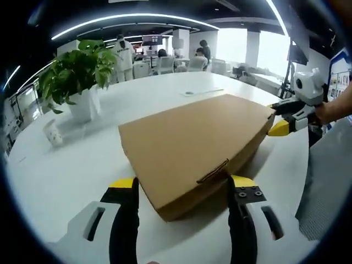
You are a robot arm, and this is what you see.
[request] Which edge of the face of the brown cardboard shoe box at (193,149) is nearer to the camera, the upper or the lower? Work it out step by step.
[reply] Normal (right, down, forward): (-0.05, -0.81, -0.59)
Result: lower
